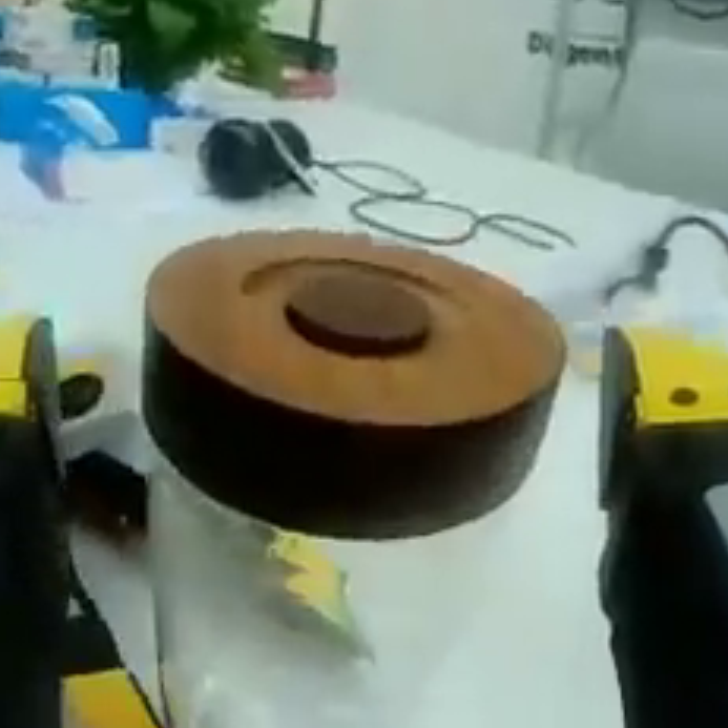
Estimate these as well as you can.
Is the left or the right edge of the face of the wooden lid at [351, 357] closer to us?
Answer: Left
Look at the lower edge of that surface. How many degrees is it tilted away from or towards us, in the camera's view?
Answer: 56 degrees towards
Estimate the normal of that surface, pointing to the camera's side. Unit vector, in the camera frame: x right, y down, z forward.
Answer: [0.16, -0.81, -0.56]
